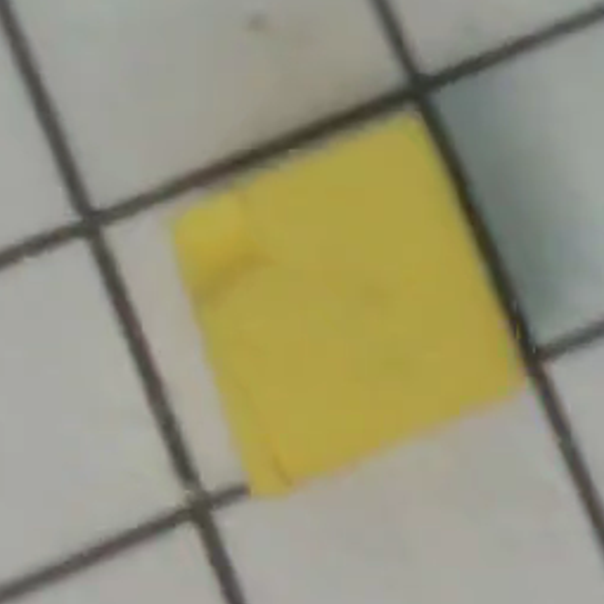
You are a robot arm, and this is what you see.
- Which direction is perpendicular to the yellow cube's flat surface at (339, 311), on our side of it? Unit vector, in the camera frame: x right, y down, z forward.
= [-0.06, -0.01, -1.00]
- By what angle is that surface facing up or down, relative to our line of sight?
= 1 degree up.
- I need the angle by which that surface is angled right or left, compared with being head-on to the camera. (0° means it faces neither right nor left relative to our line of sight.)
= 3 degrees left.
